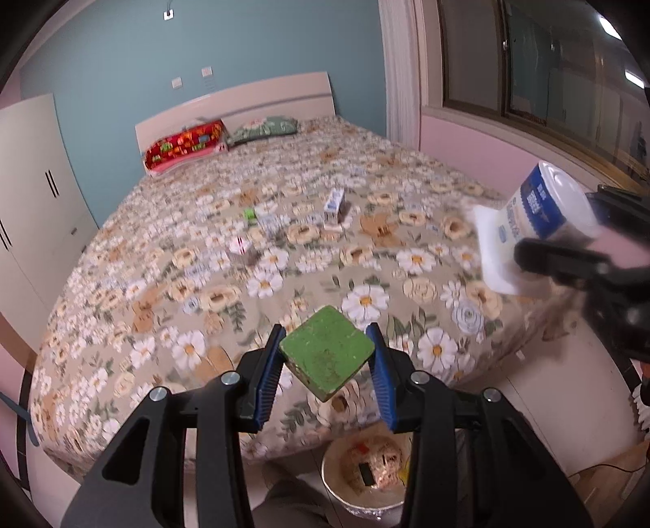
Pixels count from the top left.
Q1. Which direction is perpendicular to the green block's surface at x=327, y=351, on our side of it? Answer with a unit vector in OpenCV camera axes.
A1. (0.15, -0.56, -0.82)

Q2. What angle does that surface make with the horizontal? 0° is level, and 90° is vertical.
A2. 21 degrees

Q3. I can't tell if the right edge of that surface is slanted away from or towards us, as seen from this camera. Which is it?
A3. Away from us

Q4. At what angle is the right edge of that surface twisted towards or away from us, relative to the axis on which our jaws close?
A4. Away from us by 8 degrees

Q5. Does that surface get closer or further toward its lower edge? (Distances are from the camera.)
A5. Closer

